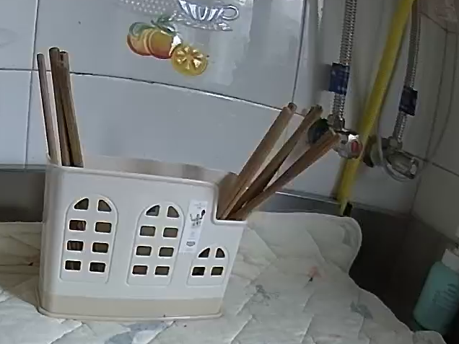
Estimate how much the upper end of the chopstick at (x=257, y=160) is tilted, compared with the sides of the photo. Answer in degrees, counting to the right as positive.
33

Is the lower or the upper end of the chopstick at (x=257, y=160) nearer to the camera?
The upper end

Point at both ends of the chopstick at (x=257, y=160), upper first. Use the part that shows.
(x=293, y=103) and (x=219, y=216)

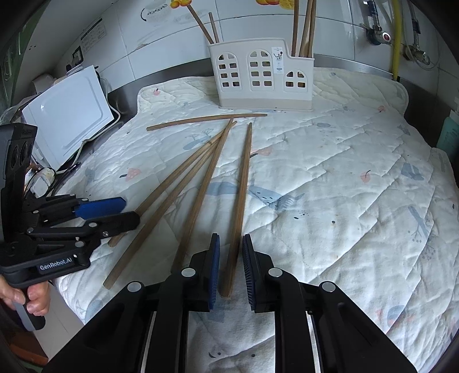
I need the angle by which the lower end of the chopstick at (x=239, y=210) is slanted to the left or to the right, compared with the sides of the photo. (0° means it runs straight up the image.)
To the left by 8°

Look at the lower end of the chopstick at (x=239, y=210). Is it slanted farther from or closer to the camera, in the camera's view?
Closer to the camera

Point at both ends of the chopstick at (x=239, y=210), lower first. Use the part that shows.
(x=226, y=297) and (x=250, y=122)

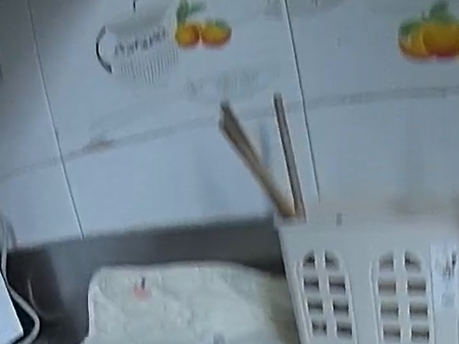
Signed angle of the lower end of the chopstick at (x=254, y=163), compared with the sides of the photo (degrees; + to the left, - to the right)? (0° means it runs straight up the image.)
-33

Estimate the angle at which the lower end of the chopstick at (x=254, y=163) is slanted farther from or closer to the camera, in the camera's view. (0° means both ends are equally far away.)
Farther from the camera by 13°

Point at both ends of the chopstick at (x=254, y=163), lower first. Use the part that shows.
(x=290, y=220) and (x=217, y=107)

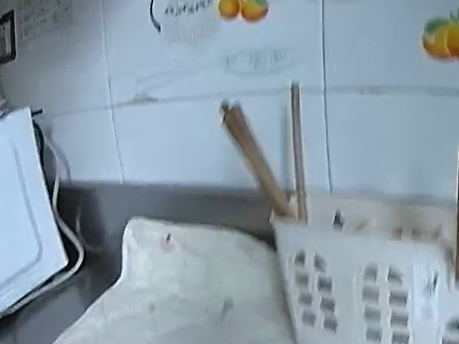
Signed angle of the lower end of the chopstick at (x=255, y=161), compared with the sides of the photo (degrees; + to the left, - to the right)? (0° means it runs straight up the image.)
-29

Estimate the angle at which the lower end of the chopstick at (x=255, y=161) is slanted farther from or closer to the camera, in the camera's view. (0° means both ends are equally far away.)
Farther from the camera by 17°

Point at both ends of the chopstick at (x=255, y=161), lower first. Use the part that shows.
(x=289, y=220) and (x=224, y=101)

